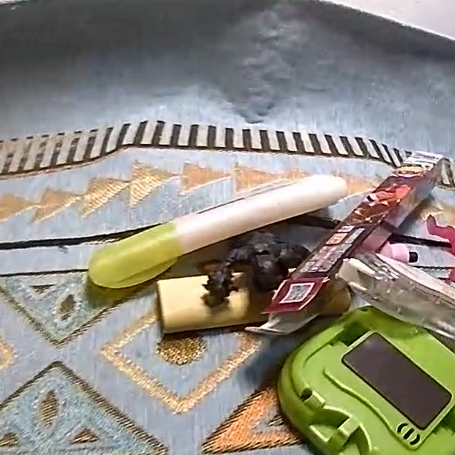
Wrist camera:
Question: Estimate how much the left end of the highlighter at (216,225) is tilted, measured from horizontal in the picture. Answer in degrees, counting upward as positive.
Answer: -21

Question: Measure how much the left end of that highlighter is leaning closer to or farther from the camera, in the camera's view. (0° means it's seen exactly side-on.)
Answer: 12 degrees closer.

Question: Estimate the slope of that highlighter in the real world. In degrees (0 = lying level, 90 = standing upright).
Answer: 13 degrees.

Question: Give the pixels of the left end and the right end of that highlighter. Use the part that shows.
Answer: (90,279) and (346,180)

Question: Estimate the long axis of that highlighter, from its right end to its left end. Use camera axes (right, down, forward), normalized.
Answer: (-0.92, 0.34, -0.21)

